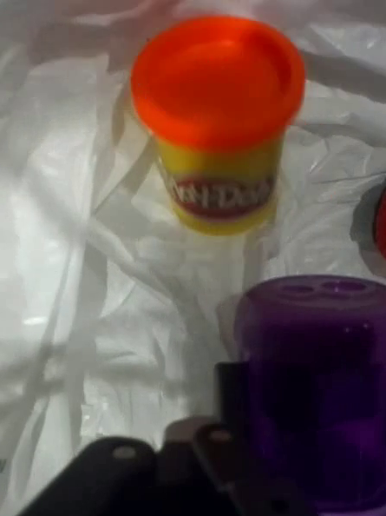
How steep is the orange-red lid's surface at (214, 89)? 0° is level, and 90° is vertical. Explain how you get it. Normal (right, down, forward): x=-0.01, y=-0.31, z=-0.95
Up: x=0.07, y=0.25, z=-0.96
Result: 33°.
